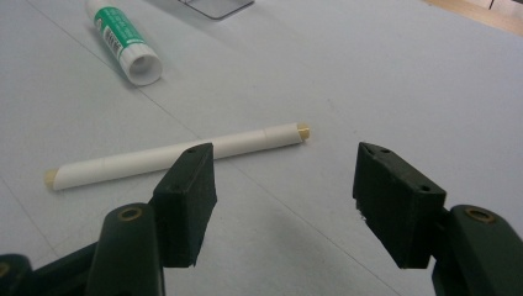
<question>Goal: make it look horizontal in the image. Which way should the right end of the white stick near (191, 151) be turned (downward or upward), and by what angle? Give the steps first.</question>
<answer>Ends: right (308, 129); left (44, 179)
Result: Turn it 11° down</answer>
